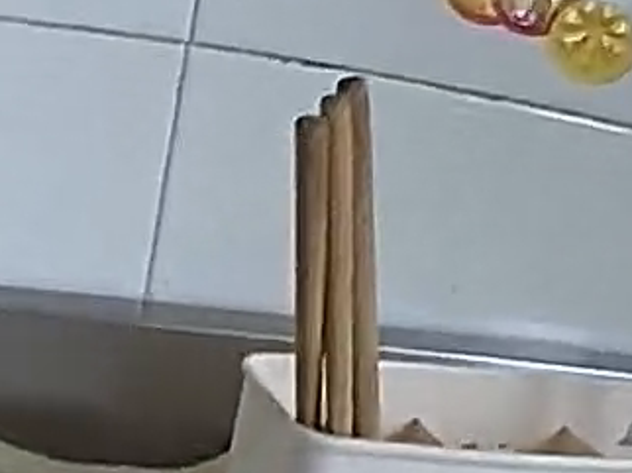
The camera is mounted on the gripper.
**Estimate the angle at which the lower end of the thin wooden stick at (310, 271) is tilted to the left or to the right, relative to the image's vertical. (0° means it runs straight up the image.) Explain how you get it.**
Ends: lower (309, 428); upper (310, 114)
Result: 0 degrees

